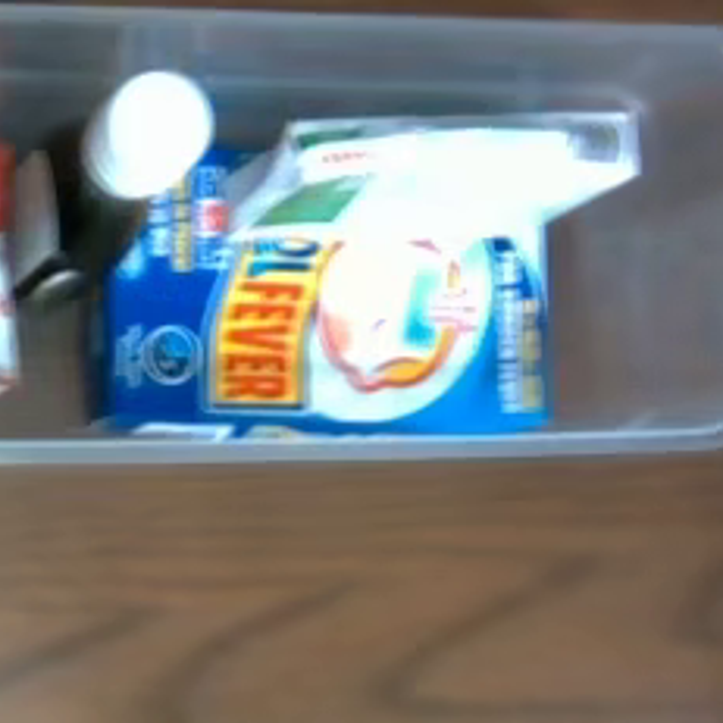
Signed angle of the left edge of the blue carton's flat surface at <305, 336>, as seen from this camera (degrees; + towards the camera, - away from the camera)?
31

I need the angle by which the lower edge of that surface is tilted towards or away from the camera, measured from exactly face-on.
towards by 10 degrees

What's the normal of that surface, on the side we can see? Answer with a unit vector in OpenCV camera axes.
(0.55, -0.13, -0.83)

